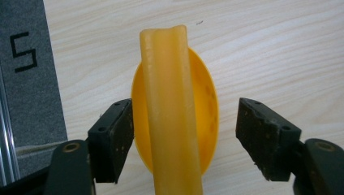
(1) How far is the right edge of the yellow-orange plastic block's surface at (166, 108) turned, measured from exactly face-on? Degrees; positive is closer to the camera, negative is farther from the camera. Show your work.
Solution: Normal (right, down, forward): [-0.03, -0.04, -1.00]
Result: 3
